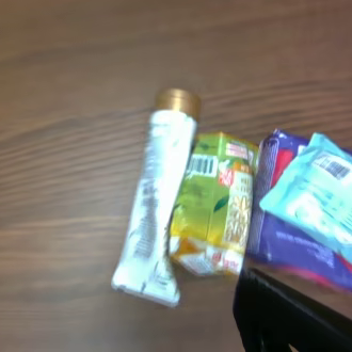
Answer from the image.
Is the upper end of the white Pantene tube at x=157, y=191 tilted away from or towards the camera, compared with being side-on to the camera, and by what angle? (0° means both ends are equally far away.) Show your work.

Ends: upper x=182, y=90; lower x=131, y=295
Axis, lower to upper (right, down, forward): x=0.23, y=-0.97, z=0.11
Result: away from the camera by 3 deg

